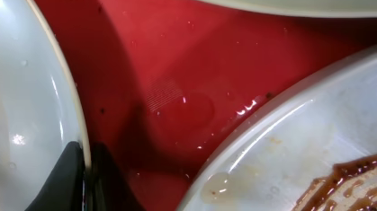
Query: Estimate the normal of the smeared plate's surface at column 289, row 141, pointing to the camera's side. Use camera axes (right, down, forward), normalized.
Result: x=0.12, y=0.46, z=-0.88
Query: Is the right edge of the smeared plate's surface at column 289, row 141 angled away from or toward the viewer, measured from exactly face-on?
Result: Away from the viewer.
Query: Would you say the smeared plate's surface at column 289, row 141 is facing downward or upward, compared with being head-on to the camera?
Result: Downward.
